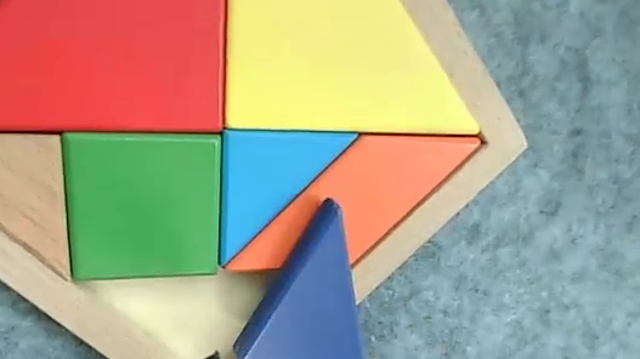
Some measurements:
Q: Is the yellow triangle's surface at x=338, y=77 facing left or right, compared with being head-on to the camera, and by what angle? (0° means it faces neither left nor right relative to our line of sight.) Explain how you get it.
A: Normal (right, down, forward): (0.37, 0.19, -0.91)
Result: Right by 23 degrees
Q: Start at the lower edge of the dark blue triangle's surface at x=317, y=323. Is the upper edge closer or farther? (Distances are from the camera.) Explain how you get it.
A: Normal (right, down, forward): (0.36, 0.19, -0.91)
Result: Closer
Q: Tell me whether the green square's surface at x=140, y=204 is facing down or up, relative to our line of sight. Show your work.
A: Normal (right, down, forward): (0.36, 0.20, -0.91)
Result: Down
